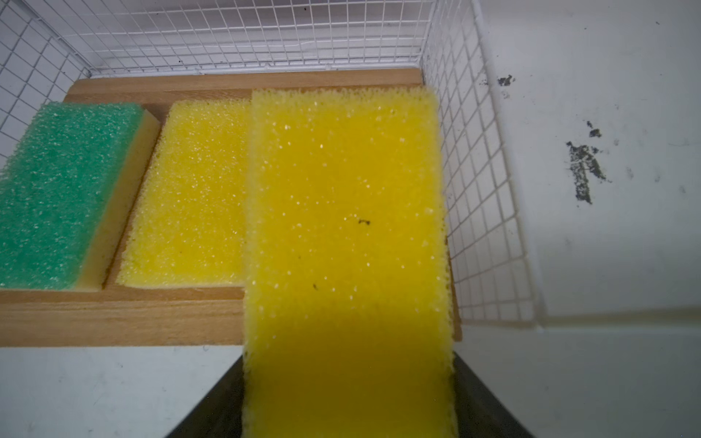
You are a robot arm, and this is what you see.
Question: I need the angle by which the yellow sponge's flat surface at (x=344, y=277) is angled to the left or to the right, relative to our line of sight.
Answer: Left by 3°.

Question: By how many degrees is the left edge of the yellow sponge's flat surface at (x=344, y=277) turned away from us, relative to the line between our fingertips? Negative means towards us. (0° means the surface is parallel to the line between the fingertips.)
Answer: 2

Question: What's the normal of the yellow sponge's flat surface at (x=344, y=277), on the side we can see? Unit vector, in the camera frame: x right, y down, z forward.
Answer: (-0.02, -0.13, -0.99)

